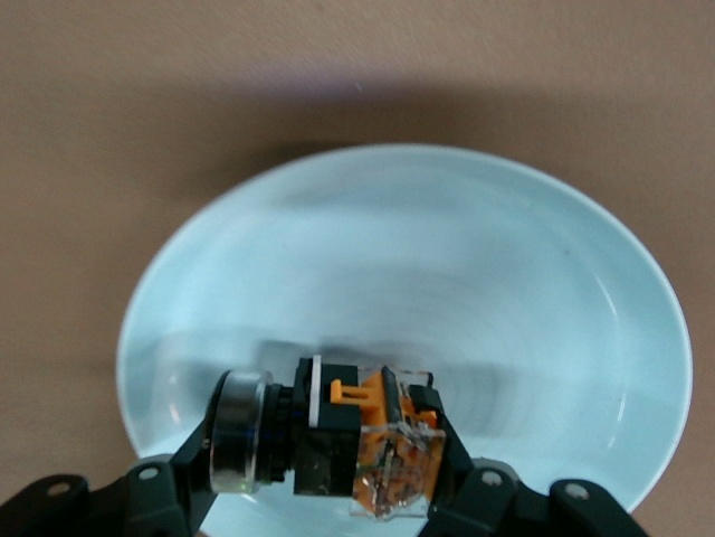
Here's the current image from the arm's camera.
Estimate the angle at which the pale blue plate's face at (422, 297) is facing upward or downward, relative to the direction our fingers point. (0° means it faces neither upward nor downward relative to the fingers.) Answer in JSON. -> {"direction": "down", "degrees": 18}
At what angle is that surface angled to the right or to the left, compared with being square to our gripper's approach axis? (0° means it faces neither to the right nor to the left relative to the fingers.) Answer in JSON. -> {"direction": "left", "degrees": 4}
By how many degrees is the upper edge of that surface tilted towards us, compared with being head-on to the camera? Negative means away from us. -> 29
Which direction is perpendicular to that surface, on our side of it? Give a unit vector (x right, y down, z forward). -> x=-0.05, y=0.42, z=-0.91
